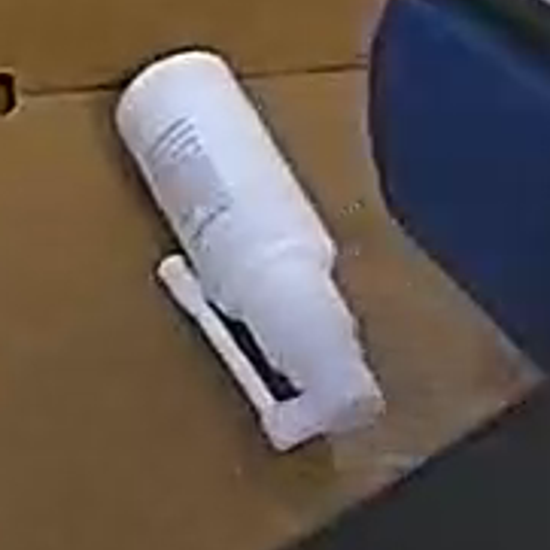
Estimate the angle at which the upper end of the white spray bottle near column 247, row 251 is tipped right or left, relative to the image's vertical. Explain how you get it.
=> Ends: upper column 164, row 55; lower column 328, row 446
Result: 23° left
